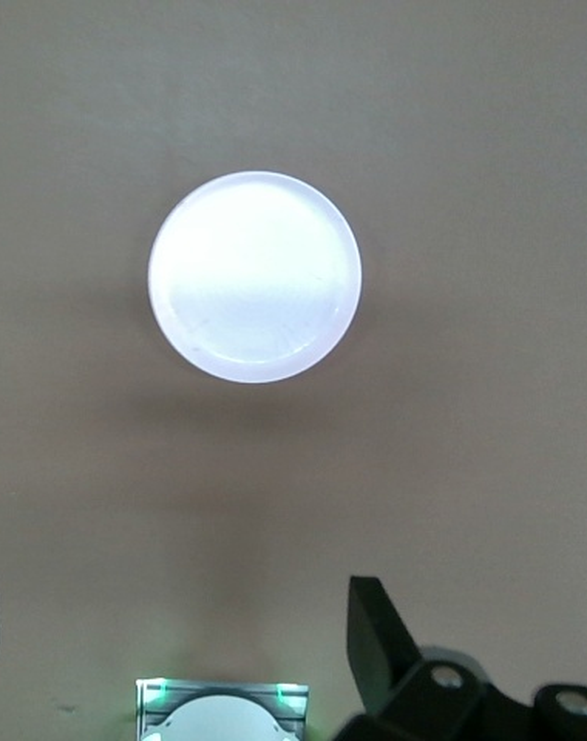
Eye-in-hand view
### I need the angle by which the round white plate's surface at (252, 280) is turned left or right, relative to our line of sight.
right by 3°

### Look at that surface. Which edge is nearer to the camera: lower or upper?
upper

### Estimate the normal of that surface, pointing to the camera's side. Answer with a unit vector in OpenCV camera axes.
[0.12, 0.30, -0.94]

